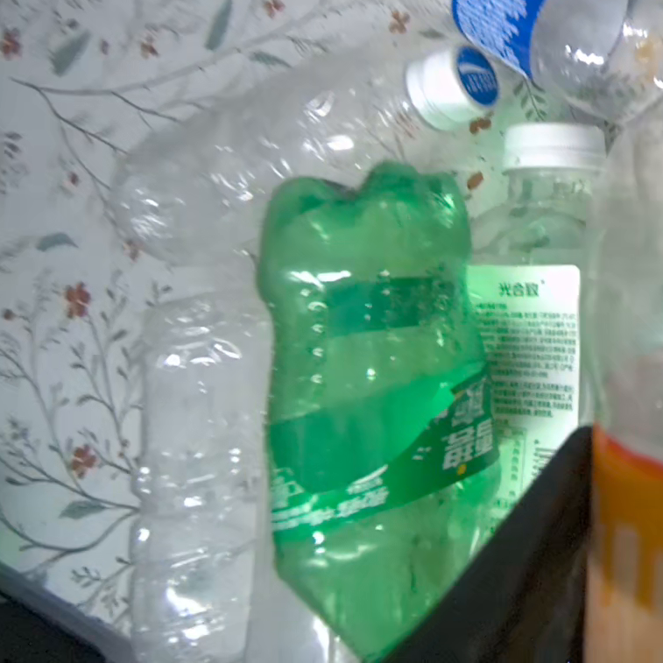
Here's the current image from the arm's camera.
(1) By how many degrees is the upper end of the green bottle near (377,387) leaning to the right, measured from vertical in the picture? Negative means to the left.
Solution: -5
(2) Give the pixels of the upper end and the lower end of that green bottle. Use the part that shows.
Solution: (359,165) and (399,647)
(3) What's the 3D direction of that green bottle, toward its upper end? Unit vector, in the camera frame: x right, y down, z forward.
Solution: (-0.14, -0.98, 0.15)
